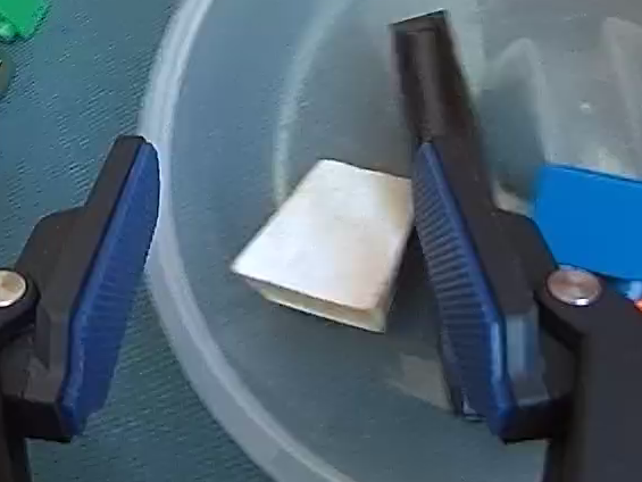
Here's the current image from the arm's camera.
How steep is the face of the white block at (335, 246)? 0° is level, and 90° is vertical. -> 24 deg
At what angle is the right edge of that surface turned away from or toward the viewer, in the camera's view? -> 5 deg toward the viewer
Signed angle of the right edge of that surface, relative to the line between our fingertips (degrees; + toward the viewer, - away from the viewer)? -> 6
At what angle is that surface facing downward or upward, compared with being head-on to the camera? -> 40 deg upward
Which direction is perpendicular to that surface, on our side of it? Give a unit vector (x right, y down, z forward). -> (-0.08, -0.64, -0.76)
